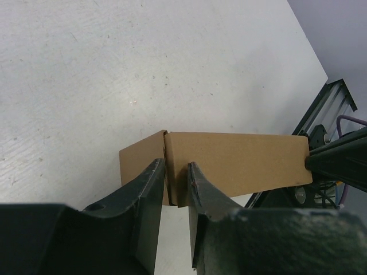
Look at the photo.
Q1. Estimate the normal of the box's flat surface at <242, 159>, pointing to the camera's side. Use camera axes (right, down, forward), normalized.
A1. [0.55, -0.21, -0.81]

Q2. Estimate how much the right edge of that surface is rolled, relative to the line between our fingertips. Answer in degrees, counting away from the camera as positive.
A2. 34

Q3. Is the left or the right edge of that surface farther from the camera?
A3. Right.

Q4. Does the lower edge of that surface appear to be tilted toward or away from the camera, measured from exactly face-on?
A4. Toward.

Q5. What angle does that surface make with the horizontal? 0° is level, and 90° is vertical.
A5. 0°.

